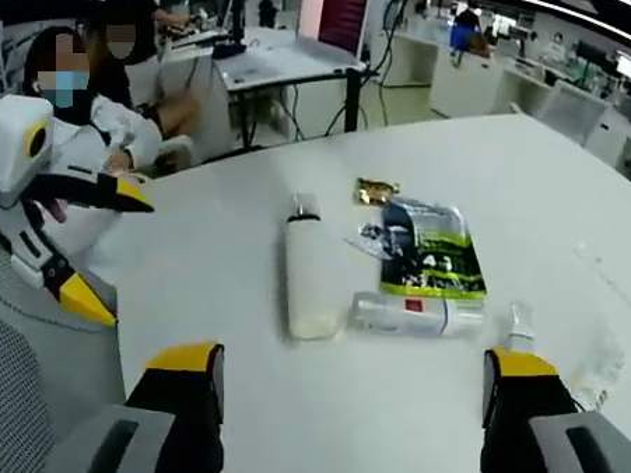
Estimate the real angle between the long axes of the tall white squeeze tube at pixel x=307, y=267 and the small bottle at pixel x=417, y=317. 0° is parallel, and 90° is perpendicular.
75 deg
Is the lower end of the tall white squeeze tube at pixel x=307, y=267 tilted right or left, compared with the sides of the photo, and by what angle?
right by 4 deg
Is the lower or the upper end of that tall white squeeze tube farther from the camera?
the upper end
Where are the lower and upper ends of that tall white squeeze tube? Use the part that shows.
x=312, y=339 and x=303, y=194
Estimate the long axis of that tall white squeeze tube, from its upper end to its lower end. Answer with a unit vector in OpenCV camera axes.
x=0.07, y=0.70, z=-0.71
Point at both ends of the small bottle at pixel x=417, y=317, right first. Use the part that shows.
x=483, y=321 and x=352, y=309
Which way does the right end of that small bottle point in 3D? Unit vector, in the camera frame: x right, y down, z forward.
x=0.98, y=0.15, z=-0.12
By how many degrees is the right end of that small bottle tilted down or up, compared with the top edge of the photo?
down by 5 deg
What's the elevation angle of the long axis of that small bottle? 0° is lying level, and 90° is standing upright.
1 deg
